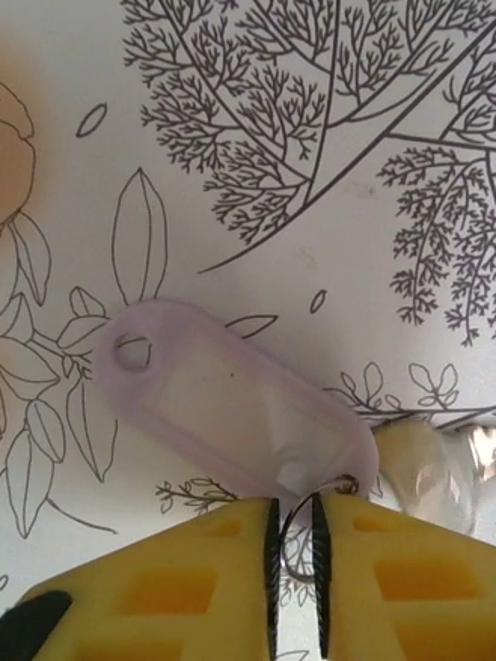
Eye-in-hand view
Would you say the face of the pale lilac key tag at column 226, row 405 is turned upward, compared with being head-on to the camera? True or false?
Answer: false
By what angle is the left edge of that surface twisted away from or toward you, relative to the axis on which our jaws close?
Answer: 0°
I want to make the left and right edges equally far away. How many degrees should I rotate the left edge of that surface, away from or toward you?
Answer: turn it toward me by 6°
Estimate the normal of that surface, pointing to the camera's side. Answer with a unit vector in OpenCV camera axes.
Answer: x=-0.06, y=0.28, z=-0.96
